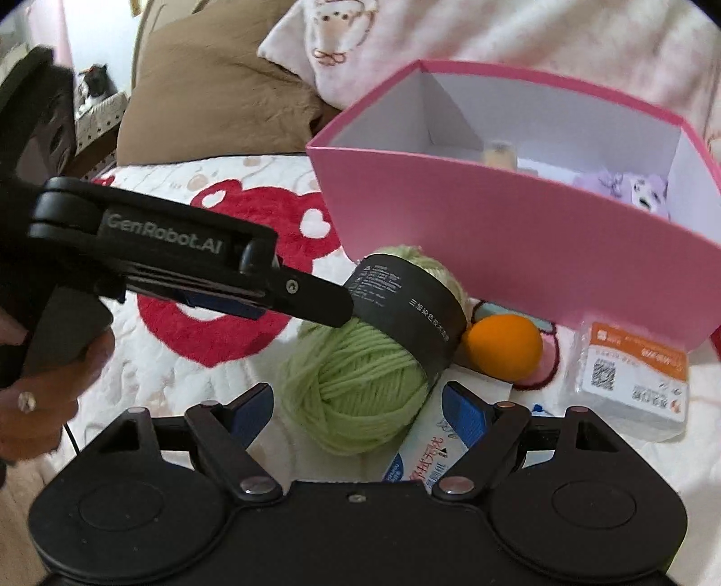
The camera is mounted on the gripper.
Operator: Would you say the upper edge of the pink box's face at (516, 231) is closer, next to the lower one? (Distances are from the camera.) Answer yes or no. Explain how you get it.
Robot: Normal (right, down, forward): [-0.46, 0.76, -0.45]
Result: Yes.
